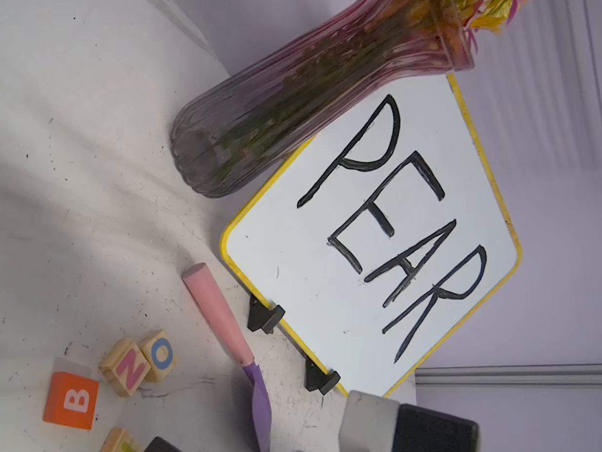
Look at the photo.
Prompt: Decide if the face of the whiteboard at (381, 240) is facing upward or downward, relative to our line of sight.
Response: Down

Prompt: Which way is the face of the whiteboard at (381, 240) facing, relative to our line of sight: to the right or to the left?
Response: Right

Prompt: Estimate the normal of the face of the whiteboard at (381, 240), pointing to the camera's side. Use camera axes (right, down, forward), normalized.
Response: (0.62, 0.17, -0.77)

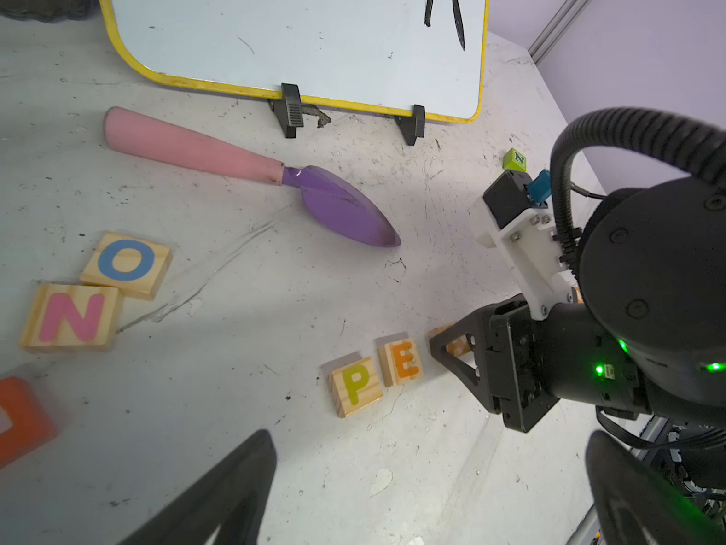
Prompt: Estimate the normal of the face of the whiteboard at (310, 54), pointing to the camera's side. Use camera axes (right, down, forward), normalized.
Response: (0.44, 0.24, -0.87)

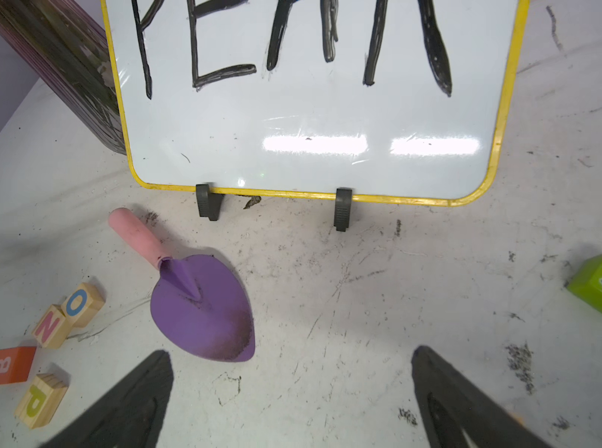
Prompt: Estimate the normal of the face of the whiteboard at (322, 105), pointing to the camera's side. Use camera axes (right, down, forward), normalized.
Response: (-0.28, 0.24, -0.93)

